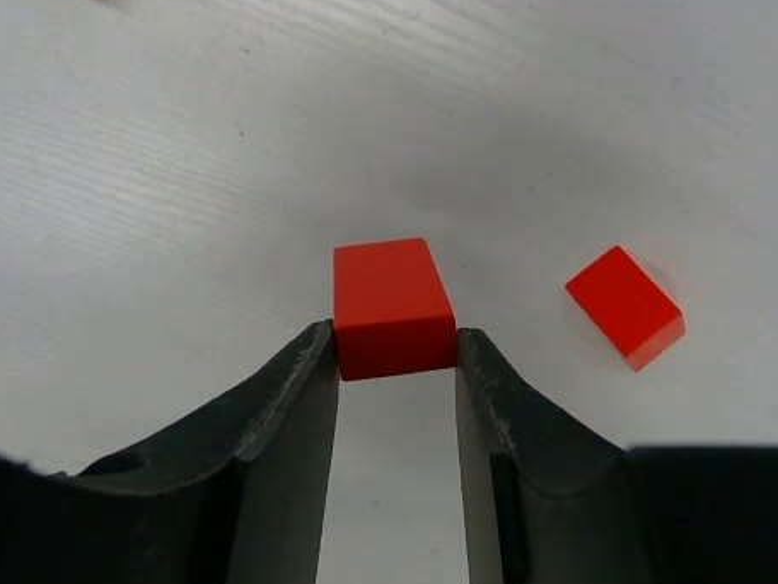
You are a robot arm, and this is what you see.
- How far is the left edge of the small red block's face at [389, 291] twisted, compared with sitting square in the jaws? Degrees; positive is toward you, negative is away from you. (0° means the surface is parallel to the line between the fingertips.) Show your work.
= Normal (right, down, forward): x=-0.06, y=-0.91, z=-0.42
Line between the fingertips: x=1.00, y=0.01, z=-0.05
Result: -2
